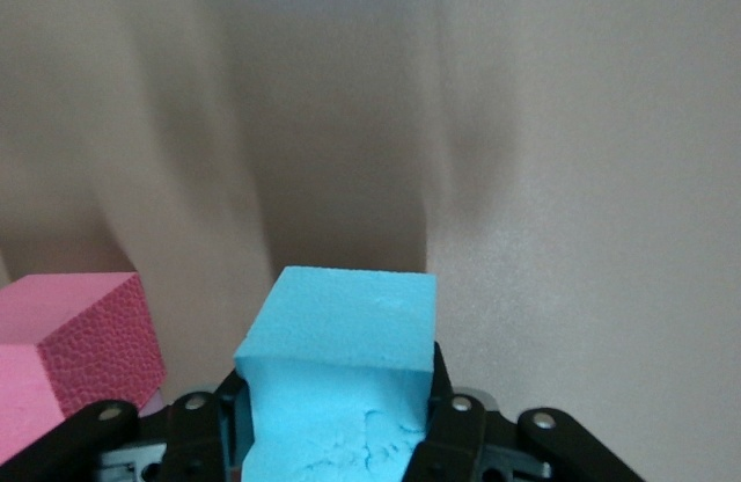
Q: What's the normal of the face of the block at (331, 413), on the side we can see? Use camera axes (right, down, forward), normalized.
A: x=-0.11, y=0.28, z=-0.95
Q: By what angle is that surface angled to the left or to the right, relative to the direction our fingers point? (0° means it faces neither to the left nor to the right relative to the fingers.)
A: 6 deg left
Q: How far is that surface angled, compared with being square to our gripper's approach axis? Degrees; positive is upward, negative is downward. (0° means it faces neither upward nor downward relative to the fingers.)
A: -7
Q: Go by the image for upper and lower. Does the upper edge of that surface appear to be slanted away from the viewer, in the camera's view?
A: No
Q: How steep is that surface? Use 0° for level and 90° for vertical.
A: 5 deg
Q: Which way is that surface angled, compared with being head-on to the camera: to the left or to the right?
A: Left
